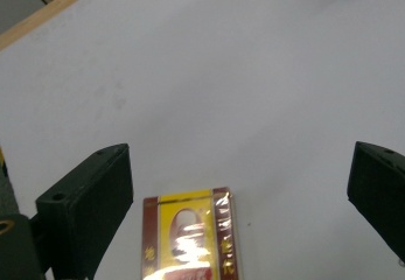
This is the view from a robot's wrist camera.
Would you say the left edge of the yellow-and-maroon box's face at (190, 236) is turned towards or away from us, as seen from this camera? Away from us
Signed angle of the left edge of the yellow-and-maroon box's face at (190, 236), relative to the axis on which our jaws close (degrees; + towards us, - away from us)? -10
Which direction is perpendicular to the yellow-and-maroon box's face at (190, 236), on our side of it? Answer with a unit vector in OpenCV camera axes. [-0.22, -0.43, -0.88]
